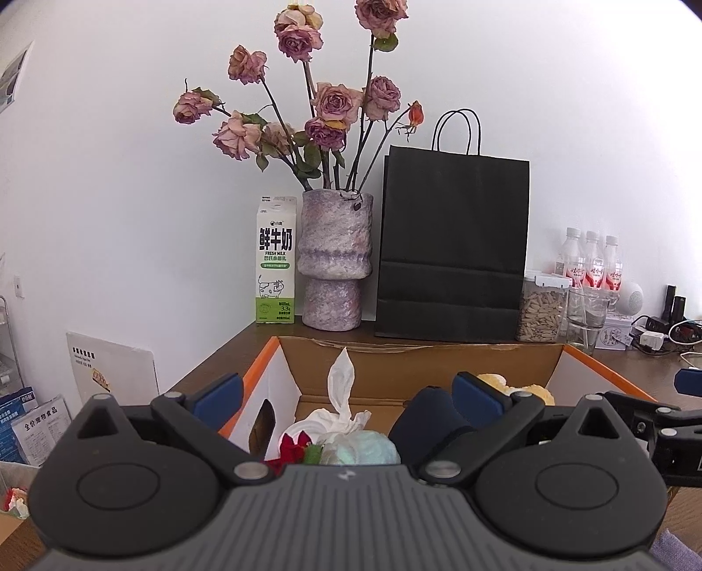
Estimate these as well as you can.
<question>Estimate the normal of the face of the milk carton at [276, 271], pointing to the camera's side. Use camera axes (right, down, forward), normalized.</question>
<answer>[0.15, 0.16, -0.98]</answer>
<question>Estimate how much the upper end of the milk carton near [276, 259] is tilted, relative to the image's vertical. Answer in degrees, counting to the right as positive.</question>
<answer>0</answer>
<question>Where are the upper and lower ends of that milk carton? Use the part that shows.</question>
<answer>[277, 196] and [277, 323]</answer>
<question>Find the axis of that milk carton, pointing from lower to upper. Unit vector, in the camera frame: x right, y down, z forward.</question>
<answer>[0.03, -0.99, -0.15]</answer>
